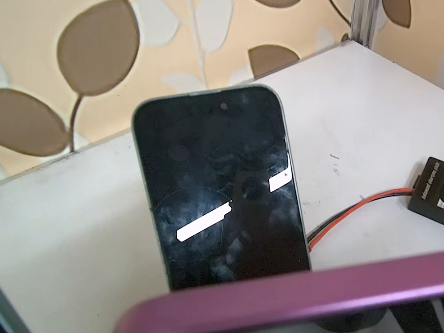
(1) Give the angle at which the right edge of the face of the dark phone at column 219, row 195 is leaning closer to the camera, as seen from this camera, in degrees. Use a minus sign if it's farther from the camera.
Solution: 4
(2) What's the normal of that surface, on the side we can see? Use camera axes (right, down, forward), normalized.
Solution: (-0.06, -0.04, -1.00)
